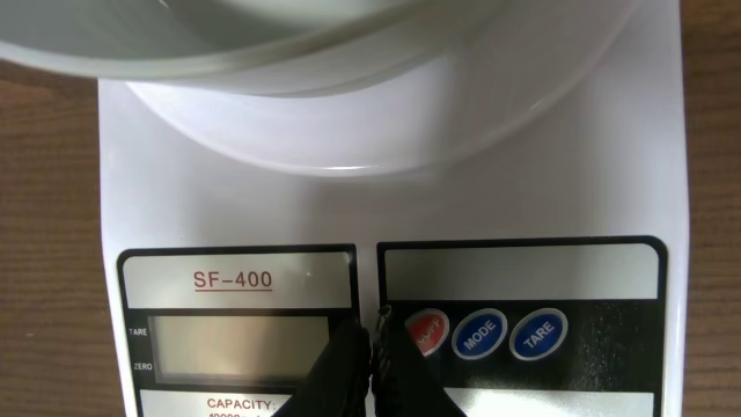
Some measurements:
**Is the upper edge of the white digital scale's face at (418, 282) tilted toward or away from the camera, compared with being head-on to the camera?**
toward the camera

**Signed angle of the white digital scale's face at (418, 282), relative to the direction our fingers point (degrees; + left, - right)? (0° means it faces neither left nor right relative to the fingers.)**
8

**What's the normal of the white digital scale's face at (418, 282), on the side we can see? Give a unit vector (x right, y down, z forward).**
(-0.13, 0.09, -0.99)

